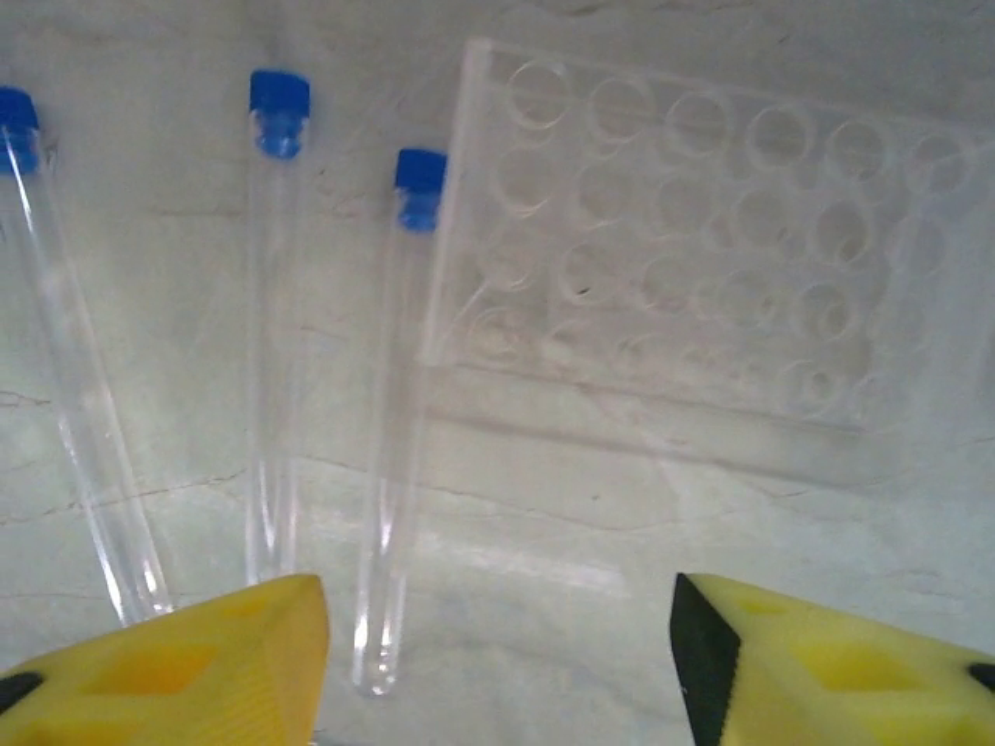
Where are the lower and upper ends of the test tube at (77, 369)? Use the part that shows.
(142, 620) and (2, 87)

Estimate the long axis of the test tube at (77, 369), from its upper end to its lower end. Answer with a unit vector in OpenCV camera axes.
[0.17, 0.98, 0.12]

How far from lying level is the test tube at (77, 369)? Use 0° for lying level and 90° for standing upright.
0°

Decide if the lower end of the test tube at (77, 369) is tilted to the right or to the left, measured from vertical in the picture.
to the right

